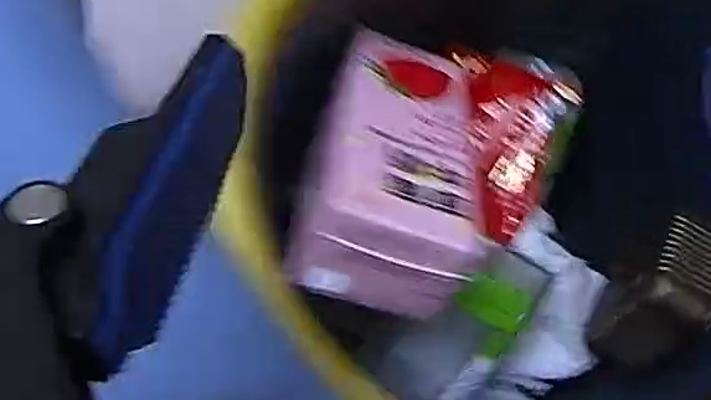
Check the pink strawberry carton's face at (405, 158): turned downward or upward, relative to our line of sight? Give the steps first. Normal (right, down, forward): x=0.32, y=-0.64, z=-0.70
Result: upward
